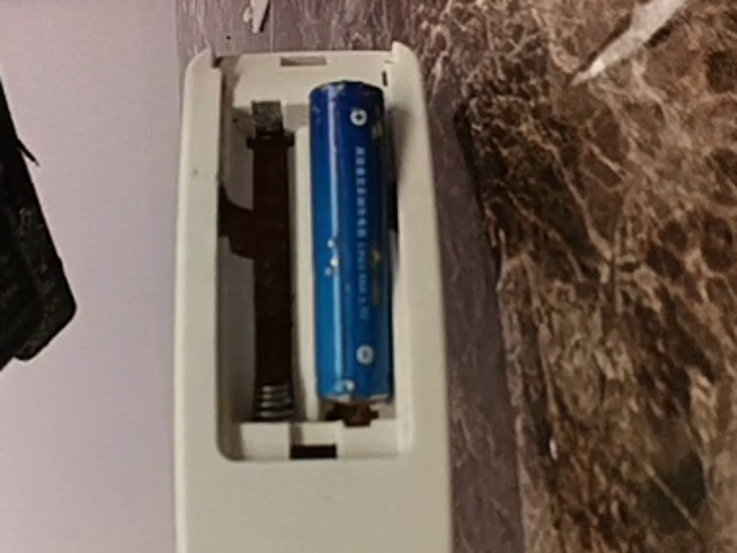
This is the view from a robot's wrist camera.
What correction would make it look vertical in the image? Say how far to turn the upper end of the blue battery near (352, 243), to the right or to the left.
turn it 2° to the right
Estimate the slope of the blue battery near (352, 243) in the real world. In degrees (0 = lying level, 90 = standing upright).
4°
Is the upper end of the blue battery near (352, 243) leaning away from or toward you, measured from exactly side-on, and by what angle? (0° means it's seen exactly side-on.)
13° away from me
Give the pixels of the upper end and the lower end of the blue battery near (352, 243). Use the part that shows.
(346, 82) and (357, 404)
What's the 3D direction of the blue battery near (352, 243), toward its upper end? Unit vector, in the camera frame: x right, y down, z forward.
(-0.03, -0.98, 0.17)
